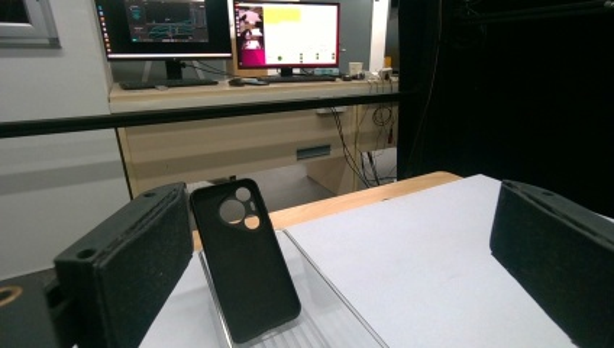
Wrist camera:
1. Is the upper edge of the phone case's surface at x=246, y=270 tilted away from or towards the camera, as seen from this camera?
Away from the camera
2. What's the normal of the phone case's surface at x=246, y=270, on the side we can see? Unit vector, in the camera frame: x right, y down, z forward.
[0.30, -0.44, -0.85]
